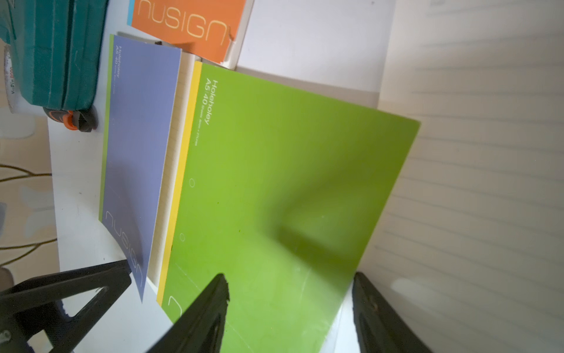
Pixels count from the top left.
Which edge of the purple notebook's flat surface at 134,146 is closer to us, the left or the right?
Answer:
right
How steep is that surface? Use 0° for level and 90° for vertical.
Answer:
4°
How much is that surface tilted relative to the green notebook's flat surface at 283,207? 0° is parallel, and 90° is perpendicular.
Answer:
5°
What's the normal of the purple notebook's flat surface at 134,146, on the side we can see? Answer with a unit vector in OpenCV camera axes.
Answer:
(-0.53, 0.06, -0.85)
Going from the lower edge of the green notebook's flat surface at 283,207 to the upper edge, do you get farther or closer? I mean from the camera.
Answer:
closer
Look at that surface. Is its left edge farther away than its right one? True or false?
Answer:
true
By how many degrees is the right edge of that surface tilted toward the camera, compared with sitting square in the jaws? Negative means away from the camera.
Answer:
27
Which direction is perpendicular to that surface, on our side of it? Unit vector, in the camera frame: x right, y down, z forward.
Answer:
(-0.47, 0.10, -0.88)
